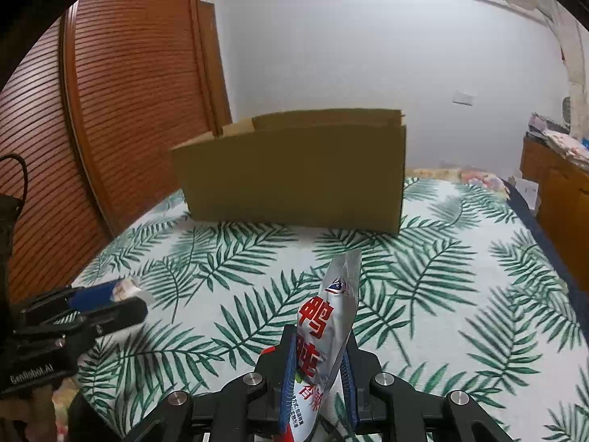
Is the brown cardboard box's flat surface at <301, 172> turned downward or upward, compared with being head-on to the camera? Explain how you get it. Normal (right, down, forward): [-0.35, 0.54, -0.76]
Result: down
